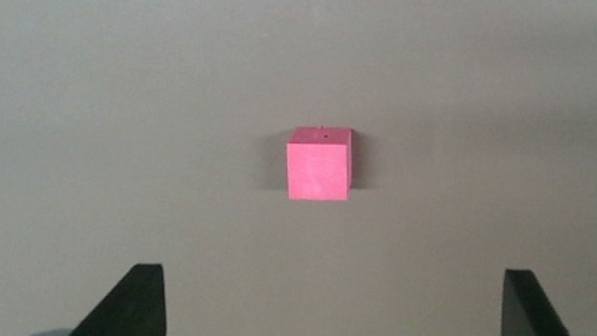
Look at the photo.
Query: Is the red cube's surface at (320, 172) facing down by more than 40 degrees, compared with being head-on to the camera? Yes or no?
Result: no
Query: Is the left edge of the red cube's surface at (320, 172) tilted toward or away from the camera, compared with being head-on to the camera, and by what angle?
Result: away by 8 degrees
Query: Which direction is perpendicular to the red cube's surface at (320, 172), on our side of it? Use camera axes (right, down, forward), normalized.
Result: (-0.16, 0.34, -0.93)
